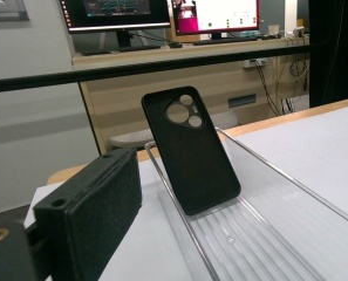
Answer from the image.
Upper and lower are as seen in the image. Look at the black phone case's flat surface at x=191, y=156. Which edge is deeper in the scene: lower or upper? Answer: Upper
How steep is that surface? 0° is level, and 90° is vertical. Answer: 46°
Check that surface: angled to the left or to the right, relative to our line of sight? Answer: Right
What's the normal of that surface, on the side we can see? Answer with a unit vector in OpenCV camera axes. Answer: x=0.10, y=-0.42, z=-0.90
